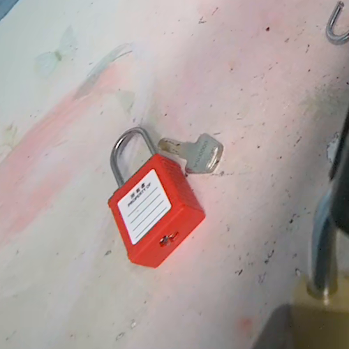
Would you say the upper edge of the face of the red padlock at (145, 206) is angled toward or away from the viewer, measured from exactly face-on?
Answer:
away
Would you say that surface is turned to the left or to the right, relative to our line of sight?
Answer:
left
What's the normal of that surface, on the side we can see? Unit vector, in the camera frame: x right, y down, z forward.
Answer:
(-0.64, -0.32, -0.69)
